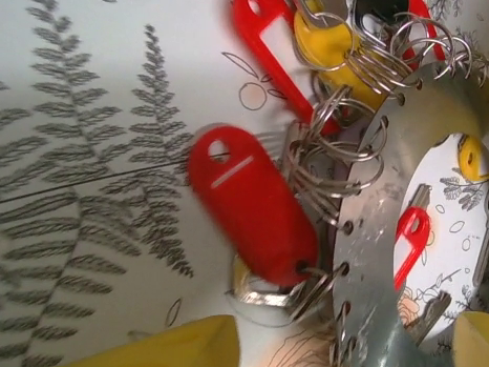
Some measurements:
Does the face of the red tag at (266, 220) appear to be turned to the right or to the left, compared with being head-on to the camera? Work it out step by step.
Normal (right, down, forward): [0.35, -0.07, -0.93]
Result: Right

